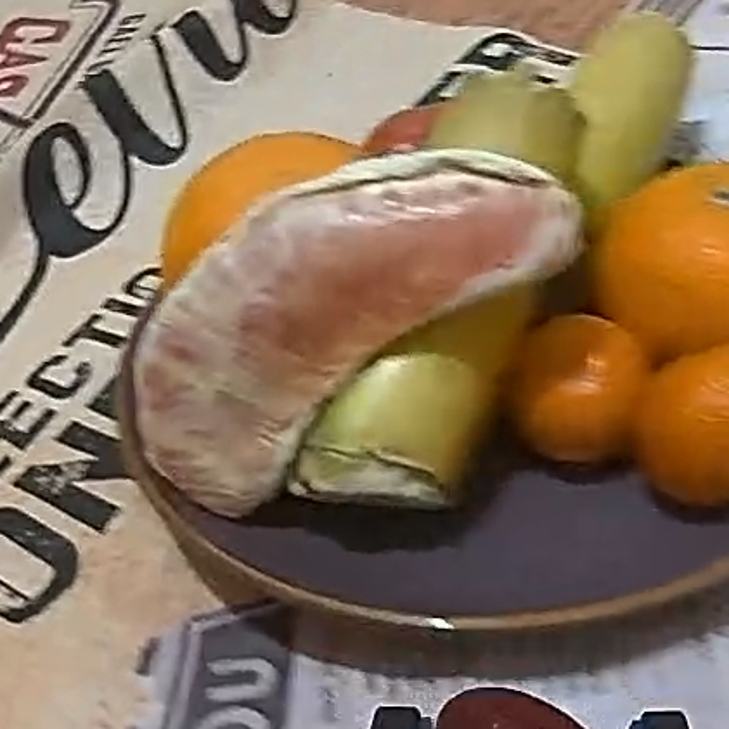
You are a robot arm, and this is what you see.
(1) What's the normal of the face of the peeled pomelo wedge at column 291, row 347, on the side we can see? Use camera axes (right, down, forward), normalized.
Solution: (-0.20, 0.15, -0.97)
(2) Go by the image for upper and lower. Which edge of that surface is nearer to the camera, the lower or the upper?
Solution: The upper edge
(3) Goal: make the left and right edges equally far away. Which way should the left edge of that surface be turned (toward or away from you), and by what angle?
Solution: Turn it 16° toward me
